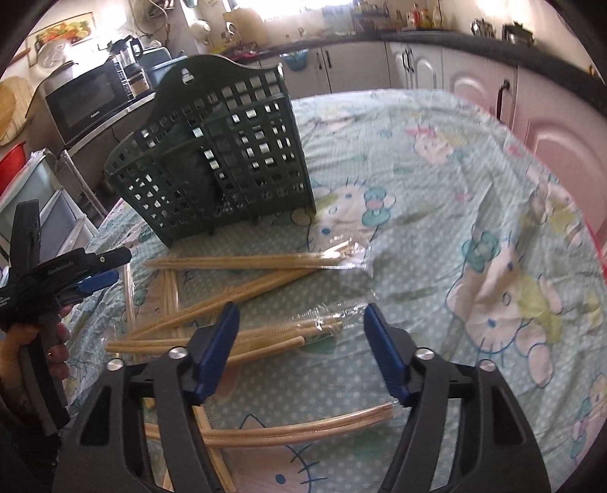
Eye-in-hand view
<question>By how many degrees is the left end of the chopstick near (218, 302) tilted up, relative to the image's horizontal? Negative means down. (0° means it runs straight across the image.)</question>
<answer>-21</answer>
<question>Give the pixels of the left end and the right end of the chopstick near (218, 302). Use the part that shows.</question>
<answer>(125, 336) and (313, 264)</answer>
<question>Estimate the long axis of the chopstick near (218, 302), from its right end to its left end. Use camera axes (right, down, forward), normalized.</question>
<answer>[-0.92, 0.37, -0.12]</answer>
